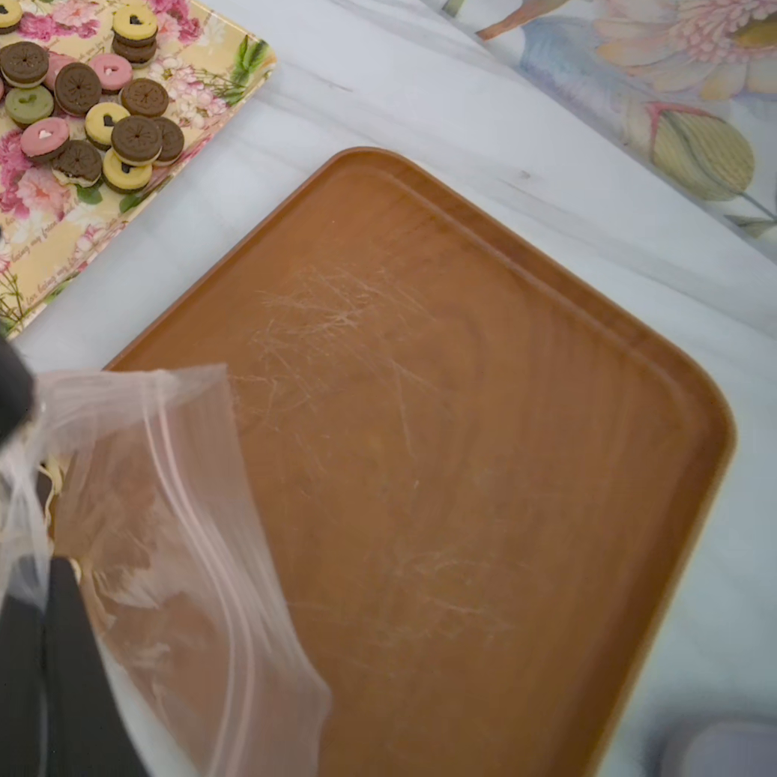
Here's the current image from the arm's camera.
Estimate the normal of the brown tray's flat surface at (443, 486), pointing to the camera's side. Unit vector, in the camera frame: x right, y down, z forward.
(0.55, -0.35, -0.76)
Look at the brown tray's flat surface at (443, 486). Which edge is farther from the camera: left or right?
Right
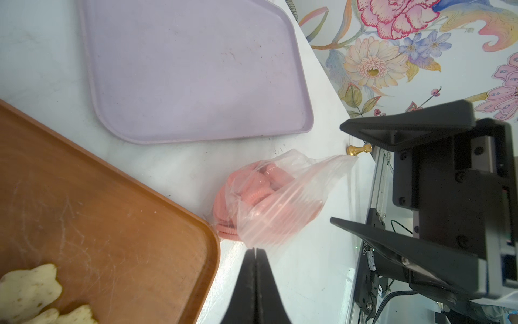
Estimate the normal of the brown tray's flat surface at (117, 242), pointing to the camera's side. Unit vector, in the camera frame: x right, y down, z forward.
(0.61, -0.15, -0.77)
